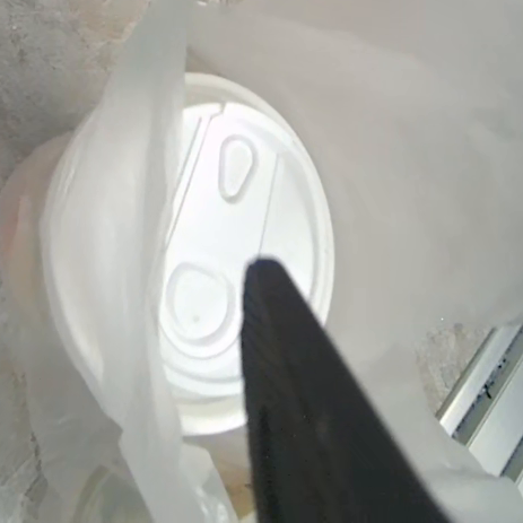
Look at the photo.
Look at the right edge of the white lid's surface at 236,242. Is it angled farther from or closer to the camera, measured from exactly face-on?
Farther
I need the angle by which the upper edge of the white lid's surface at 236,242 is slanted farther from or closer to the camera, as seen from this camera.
Closer by 5 degrees
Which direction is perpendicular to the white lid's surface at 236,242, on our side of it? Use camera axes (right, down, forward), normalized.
(0.51, 0.09, -0.85)
